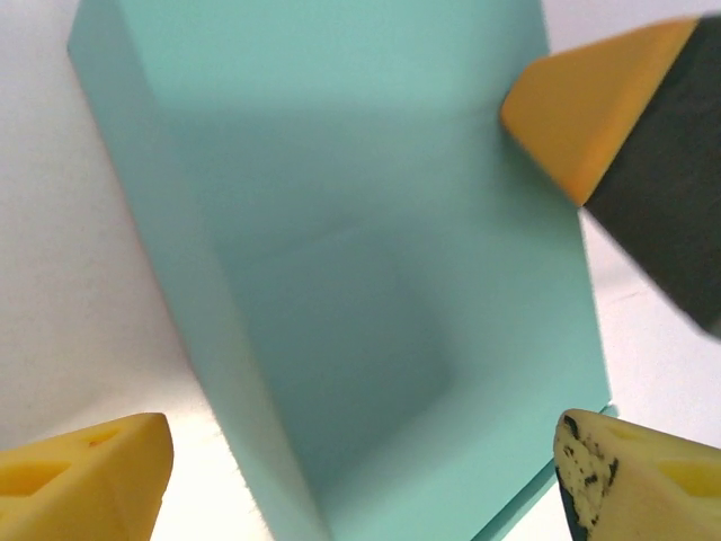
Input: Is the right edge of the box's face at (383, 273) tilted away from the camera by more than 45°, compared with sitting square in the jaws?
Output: No.
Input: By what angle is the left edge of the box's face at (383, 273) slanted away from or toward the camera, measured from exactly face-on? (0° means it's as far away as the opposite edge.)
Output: Toward by 36°.
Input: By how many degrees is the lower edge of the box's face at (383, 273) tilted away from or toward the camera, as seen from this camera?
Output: 0°.
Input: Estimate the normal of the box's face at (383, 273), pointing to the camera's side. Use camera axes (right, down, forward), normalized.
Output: (0.54, 0.00, -0.84)
